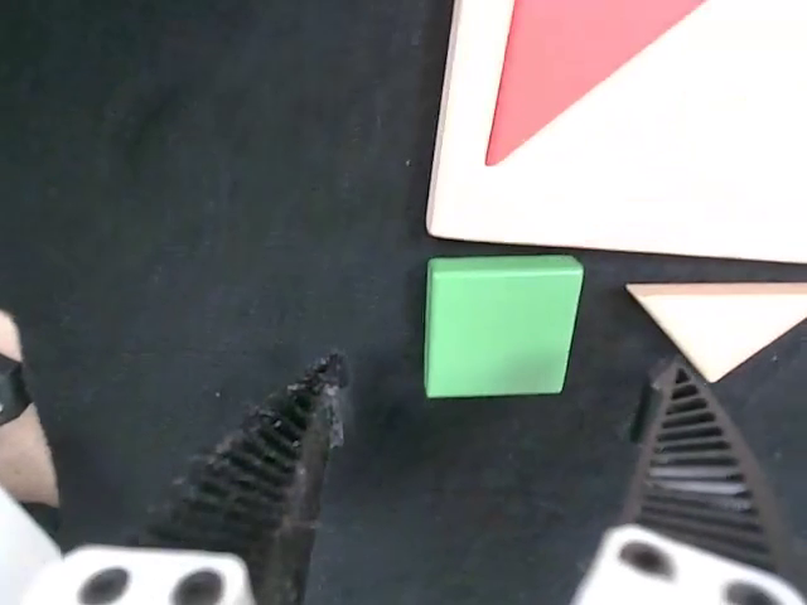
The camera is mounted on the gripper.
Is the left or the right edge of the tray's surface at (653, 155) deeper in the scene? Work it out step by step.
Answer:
Normal (right, down, forward): x=0.11, y=0.43, z=-0.90
Result: right
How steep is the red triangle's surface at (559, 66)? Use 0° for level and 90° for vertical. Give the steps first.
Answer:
Normal (right, down, forward): x=0.12, y=0.49, z=-0.87
Up: x=0.09, y=0.46, z=-0.88
Result: 2°
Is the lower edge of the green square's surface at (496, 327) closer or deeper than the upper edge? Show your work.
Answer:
Normal (right, down, forward): x=0.09, y=0.48, z=-0.87
Result: deeper
